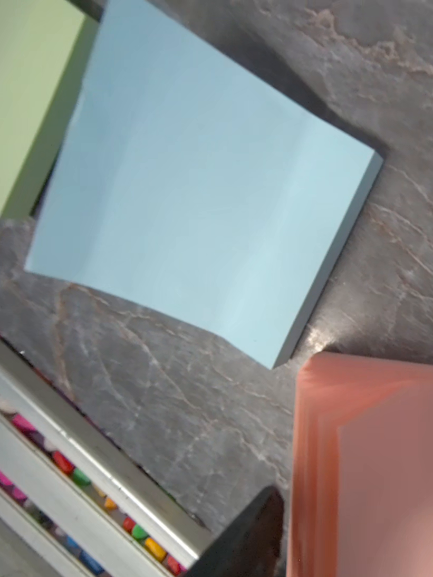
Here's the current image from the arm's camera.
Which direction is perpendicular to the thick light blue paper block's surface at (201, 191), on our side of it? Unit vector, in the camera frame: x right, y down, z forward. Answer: (-0.47, 0.21, -0.86)
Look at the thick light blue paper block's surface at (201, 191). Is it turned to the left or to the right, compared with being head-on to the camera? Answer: Left
